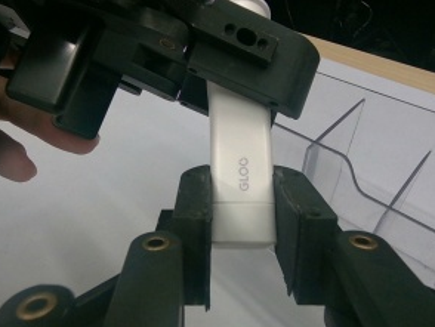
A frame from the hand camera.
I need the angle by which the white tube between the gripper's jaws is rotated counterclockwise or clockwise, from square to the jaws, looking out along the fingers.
2 degrees CCW
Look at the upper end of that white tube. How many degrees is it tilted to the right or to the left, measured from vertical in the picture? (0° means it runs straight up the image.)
3 degrees left
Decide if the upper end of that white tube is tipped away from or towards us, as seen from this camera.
away
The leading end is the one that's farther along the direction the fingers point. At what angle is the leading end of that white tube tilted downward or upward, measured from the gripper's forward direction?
59 degrees up
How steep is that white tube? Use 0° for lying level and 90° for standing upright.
32 degrees
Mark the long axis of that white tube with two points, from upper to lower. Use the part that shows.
(x=237, y=80) and (x=245, y=247)
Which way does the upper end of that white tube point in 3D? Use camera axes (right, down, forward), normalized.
[-0.03, -0.96, 0.26]
